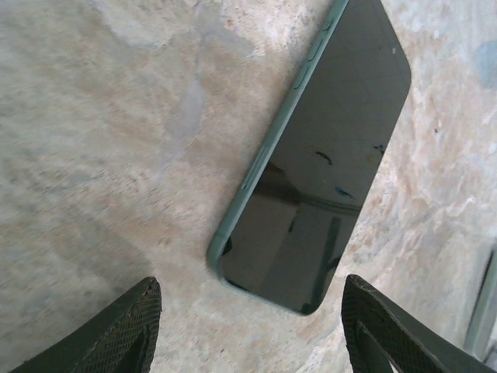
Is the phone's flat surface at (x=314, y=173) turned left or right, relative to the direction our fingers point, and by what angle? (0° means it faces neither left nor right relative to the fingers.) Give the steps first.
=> Normal (right, down, forward): [0.62, 0.13, -0.77]
Fingers: [0.00, -0.46, 0.89]
Result: right by 40 deg
